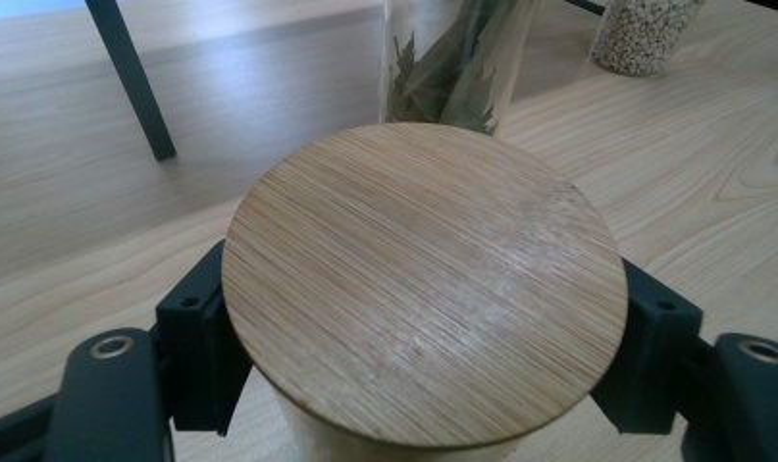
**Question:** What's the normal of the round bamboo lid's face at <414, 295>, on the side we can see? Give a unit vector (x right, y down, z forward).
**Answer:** (0.05, -0.64, -0.77)

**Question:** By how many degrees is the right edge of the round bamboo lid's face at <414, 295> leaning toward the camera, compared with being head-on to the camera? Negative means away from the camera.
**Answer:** -7

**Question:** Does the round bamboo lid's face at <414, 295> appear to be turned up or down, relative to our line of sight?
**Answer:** up

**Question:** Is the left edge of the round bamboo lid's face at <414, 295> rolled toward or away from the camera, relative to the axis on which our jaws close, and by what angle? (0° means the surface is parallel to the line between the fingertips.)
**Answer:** toward by 1 degree

